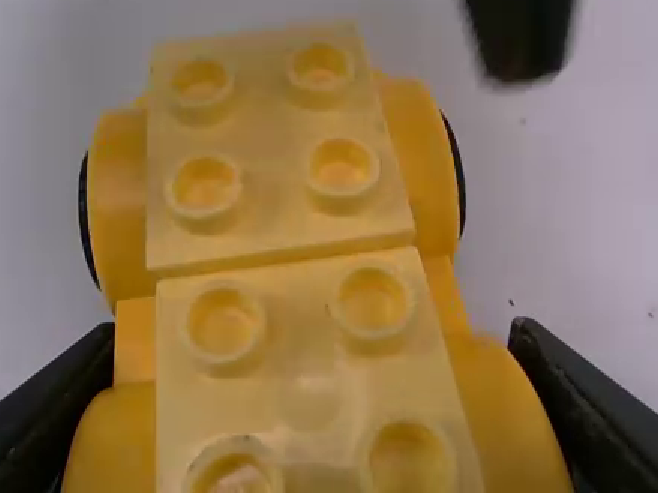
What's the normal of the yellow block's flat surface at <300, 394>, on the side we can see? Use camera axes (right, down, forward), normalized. (-0.01, -0.42, -0.91)
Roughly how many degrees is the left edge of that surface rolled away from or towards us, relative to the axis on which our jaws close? away from us by 1 degree
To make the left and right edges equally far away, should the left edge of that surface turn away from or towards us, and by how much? turn it towards us by 3 degrees
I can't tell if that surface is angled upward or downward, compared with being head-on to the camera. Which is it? upward
